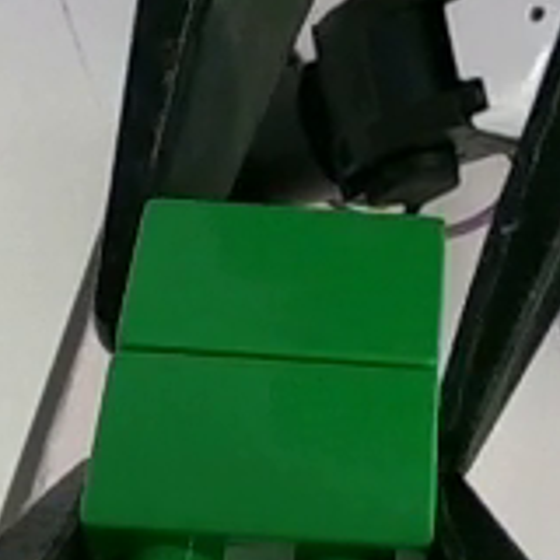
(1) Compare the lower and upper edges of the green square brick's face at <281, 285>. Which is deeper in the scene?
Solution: The upper edge.
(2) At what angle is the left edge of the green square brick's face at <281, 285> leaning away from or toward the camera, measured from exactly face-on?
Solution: 1° away from the camera.
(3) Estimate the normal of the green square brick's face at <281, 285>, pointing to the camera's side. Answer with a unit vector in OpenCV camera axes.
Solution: (-0.01, -0.61, -0.79)
